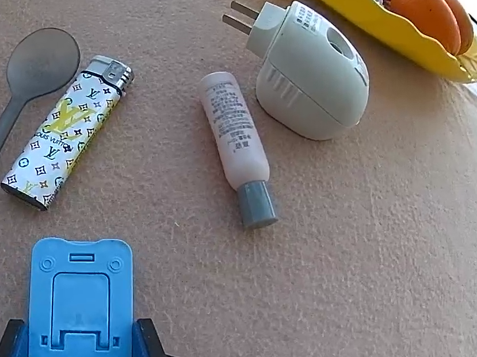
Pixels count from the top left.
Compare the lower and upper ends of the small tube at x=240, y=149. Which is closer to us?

The lower end.

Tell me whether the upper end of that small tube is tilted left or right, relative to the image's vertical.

Left.

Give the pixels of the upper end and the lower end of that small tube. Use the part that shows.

x=212, y=73 and x=262, y=227

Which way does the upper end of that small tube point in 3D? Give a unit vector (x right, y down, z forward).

(-0.27, -0.93, 0.24)

